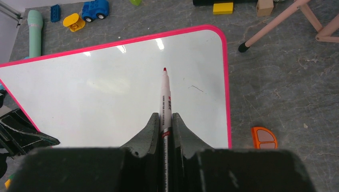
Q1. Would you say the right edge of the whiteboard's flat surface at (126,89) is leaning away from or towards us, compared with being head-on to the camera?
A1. Towards

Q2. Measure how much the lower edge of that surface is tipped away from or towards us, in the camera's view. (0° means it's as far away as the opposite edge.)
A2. Away by 33°

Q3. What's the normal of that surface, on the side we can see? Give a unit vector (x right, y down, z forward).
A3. [-0.13, 0.54, -0.83]

